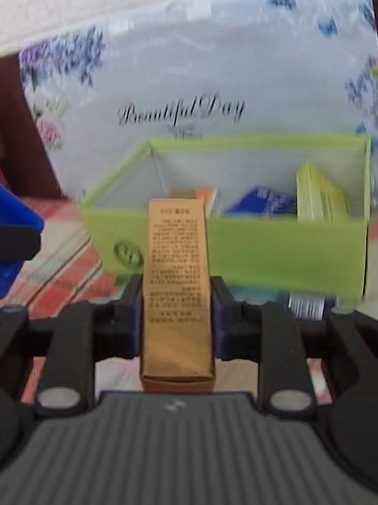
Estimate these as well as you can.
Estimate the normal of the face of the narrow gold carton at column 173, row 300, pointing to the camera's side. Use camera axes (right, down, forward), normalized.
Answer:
[-0.06, -0.59, -0.81]
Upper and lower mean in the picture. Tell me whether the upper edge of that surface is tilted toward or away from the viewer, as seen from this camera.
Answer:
away from the viewer
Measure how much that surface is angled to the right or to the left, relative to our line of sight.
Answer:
6 degrees to the left
